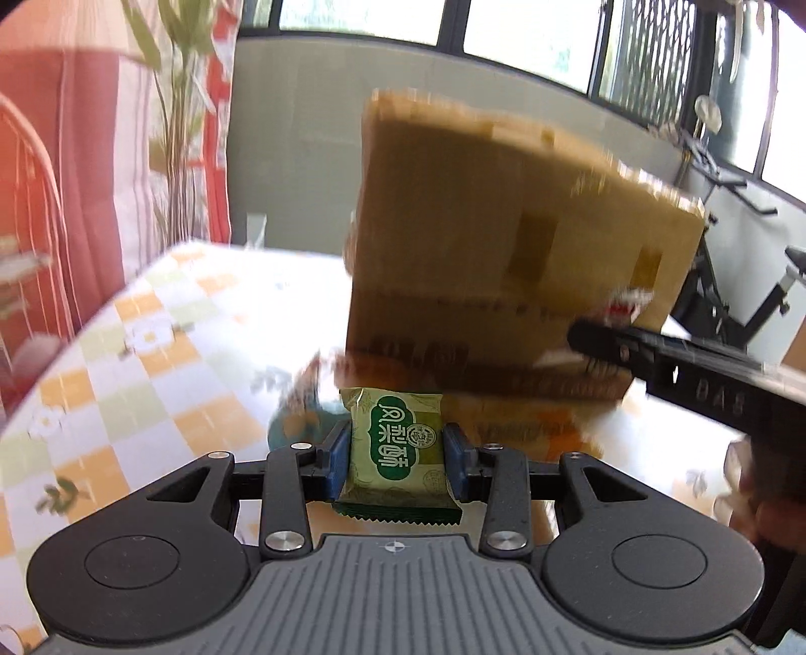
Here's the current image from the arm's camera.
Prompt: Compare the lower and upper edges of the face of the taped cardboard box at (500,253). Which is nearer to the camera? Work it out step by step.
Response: Normal (right, down, forward): x=0.03, y=0.53, z=-0.85
Result: upper

